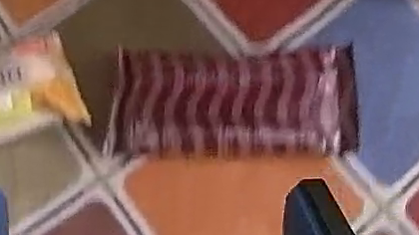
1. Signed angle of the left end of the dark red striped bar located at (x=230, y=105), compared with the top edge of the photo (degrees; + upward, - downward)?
0
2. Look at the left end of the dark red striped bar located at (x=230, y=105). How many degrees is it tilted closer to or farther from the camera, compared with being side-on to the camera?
Farther by 2°.
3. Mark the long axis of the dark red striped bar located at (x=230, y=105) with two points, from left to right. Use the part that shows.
(x=103, y=104) and (x=358, y=103)
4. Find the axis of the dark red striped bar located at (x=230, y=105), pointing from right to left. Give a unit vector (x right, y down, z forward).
x=-1.00, y=0.00, z=0.06
